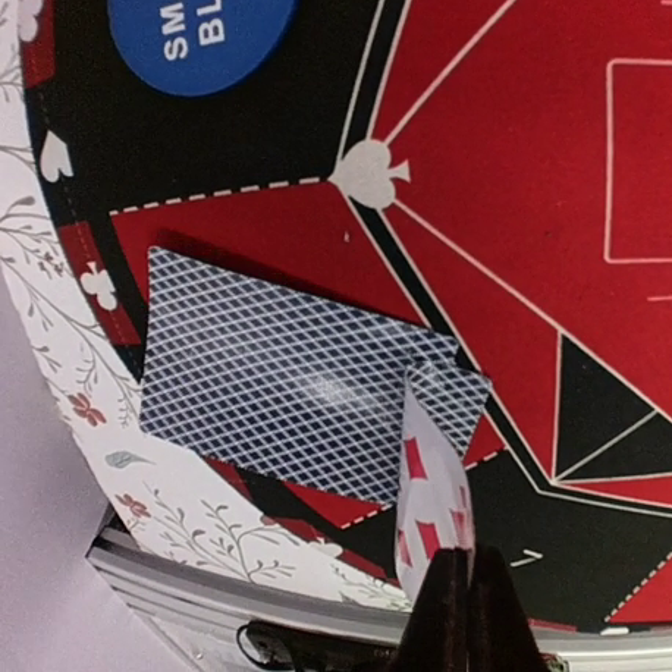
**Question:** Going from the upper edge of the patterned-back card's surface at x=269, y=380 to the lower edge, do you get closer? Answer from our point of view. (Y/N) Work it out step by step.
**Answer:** Normal (right, down, forward): (-0.27, 0.52, -0.81)
Result: N

